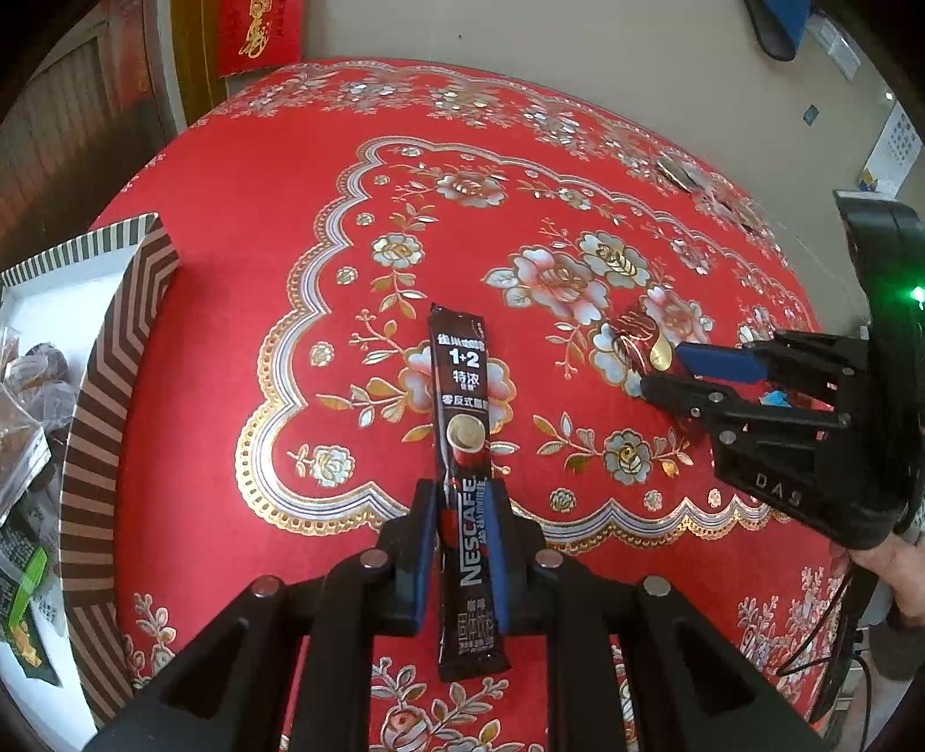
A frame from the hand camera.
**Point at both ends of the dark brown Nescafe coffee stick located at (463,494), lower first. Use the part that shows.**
(469,681) and (455,304)

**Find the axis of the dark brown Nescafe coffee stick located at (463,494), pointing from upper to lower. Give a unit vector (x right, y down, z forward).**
(0.04, 0.91, -0.41)

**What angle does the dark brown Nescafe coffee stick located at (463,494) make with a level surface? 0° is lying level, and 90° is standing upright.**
1°.

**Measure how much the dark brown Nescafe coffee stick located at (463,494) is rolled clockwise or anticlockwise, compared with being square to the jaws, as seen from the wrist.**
2° anticlockwise.

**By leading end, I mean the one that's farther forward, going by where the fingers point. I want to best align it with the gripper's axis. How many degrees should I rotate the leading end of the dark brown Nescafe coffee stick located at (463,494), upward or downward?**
Turn it 54° down.

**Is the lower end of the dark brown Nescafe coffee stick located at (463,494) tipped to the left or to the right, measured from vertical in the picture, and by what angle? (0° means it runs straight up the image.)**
2° right.

